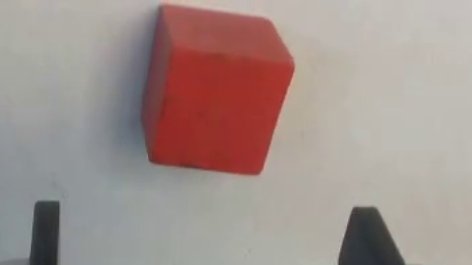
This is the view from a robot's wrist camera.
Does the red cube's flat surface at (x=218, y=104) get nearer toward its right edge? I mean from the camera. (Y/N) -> N
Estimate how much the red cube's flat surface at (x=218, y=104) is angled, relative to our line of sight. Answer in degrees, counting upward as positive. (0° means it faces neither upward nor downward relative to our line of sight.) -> -24
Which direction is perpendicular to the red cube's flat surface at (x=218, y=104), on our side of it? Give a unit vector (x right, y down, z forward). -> x=0.14, y=0.44, z=-0.89
